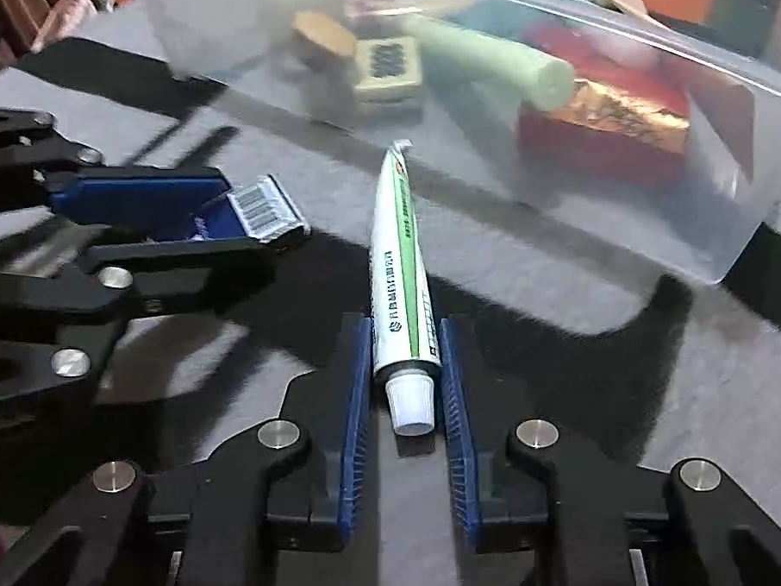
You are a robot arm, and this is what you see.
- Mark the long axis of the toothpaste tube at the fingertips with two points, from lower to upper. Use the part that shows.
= (x=413, y=436) and (x=386, y=141)
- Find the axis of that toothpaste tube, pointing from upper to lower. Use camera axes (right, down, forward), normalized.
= x=0.06, y=0.84, z=-0.54
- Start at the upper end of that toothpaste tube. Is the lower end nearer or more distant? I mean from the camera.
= Nearer.
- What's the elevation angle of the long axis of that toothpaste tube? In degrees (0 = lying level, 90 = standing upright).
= 1 deg.
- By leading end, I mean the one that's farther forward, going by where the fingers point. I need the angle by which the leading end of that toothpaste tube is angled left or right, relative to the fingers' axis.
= Left by 5 deg.
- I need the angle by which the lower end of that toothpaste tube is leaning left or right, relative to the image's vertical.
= Right by 5 deg.
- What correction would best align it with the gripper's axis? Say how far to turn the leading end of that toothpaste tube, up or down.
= Turn it down by 33 deg.
